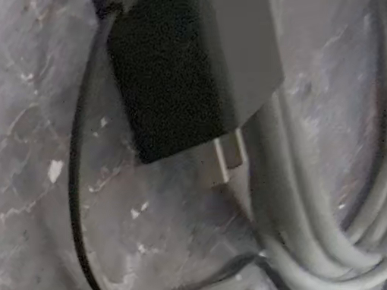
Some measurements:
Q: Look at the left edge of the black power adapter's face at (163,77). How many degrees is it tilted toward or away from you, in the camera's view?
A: 26 deg away from me
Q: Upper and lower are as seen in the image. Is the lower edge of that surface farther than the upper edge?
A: Yes
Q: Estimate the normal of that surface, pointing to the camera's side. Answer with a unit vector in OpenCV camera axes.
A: [-0.38, 0.34, -0.86]
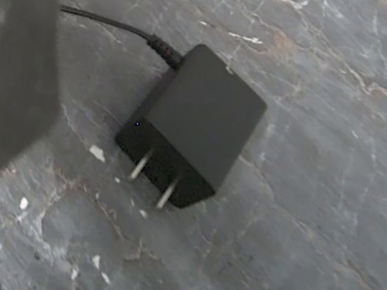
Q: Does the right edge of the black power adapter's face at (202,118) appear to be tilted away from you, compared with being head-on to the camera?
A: Yes
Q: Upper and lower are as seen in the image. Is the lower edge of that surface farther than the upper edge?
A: No
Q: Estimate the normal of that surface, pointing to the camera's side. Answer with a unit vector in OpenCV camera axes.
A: [0.56, -0.33, -0.76]
